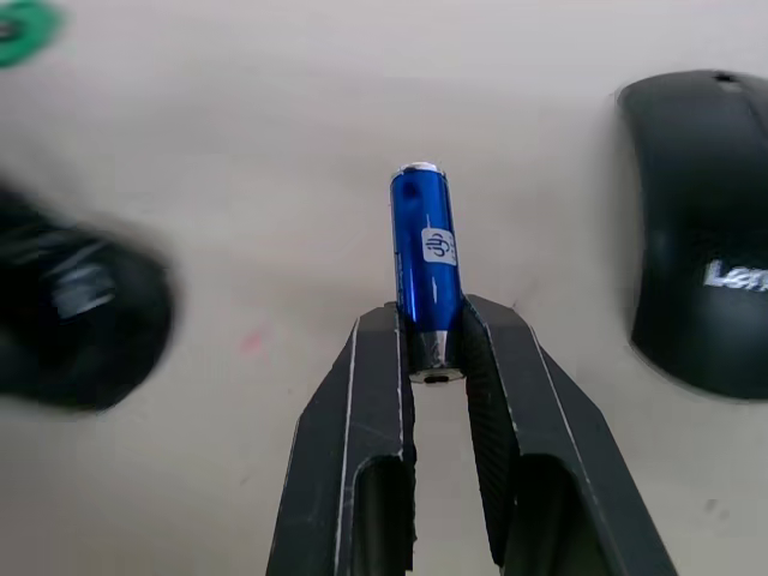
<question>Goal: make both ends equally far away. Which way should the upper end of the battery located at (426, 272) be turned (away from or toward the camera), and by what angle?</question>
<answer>turn it 27° toward the camera</answer>
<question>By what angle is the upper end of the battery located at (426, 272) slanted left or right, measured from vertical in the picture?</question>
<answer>6° left</answer>
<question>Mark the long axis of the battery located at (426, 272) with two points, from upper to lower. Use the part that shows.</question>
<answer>(415, 162) and (437, 382)</answer>
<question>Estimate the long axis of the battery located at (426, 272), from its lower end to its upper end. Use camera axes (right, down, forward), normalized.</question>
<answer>x=-0.05, y=-0.91, z=0.41</answer>
